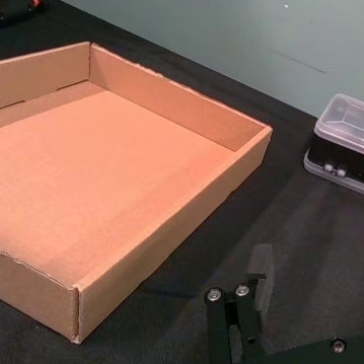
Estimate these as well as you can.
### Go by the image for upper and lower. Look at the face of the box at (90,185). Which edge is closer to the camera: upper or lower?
the lower edge

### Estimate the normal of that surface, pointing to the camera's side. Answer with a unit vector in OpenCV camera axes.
(0.12, -0.75, -0.64)

